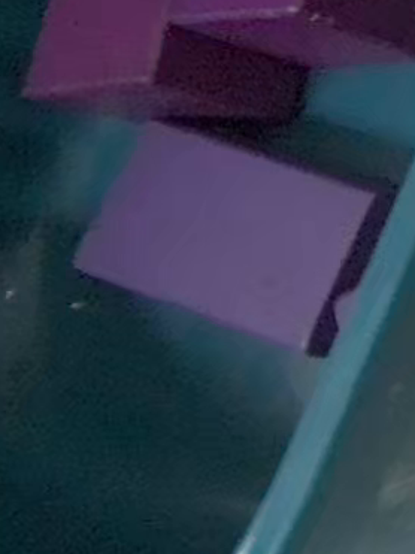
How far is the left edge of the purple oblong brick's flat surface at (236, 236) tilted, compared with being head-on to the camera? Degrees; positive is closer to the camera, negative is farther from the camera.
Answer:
-53
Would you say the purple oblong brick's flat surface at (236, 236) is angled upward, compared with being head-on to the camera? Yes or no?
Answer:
yes
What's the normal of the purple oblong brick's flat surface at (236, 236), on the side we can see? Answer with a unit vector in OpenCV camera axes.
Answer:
(-0.79, -0.17, -0.59)
